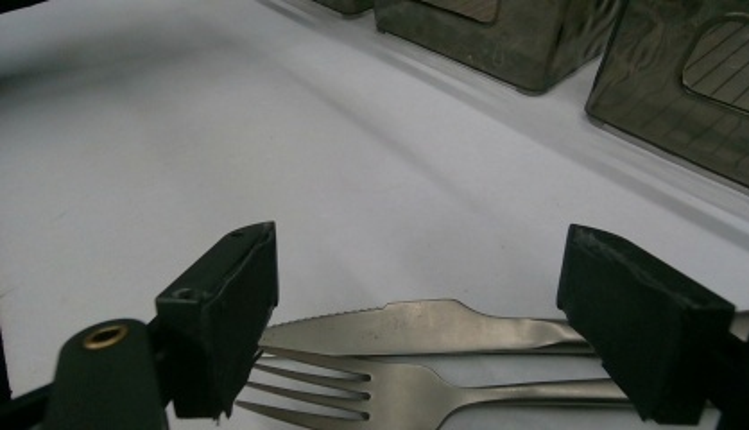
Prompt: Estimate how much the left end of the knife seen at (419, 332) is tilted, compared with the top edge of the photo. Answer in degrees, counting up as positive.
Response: 0

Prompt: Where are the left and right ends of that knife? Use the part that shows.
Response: (261, 332) and (589, 332)

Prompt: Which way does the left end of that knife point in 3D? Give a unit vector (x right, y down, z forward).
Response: [-0.99, 0.03, 0.13]

